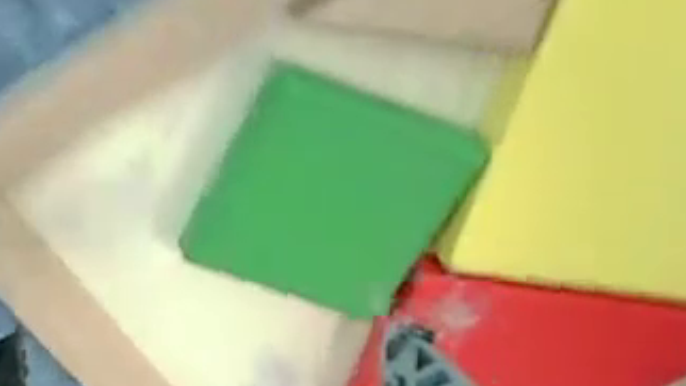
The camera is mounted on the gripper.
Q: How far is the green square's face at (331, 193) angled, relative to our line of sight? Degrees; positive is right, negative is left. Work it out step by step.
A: Normal (right, down, forward): [0.21, 0.52, -0.83]
Result: 13
